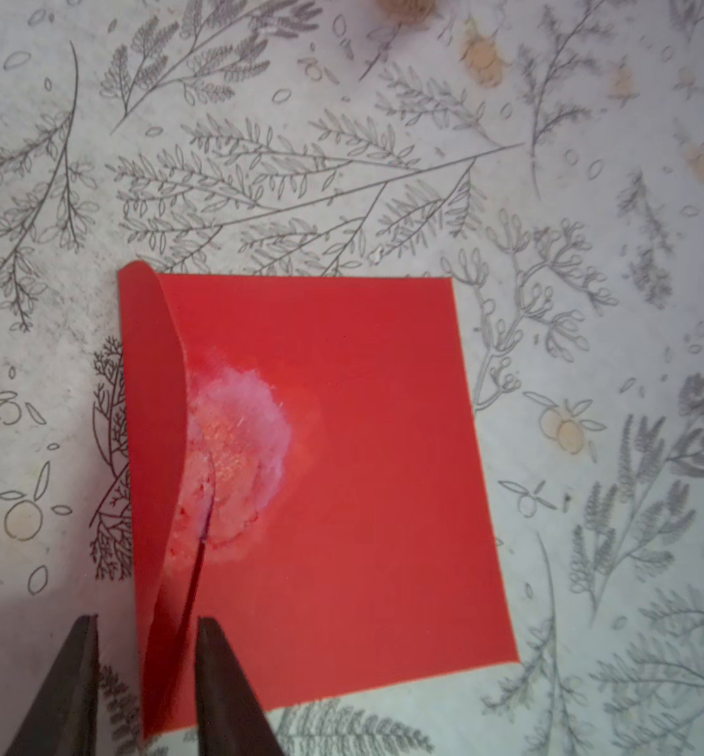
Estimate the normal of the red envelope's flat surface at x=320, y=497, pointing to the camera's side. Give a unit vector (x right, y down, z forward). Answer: [0.60, -0.20, -0.78]
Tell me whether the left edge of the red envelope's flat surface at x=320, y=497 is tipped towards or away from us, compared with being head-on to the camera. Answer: towards
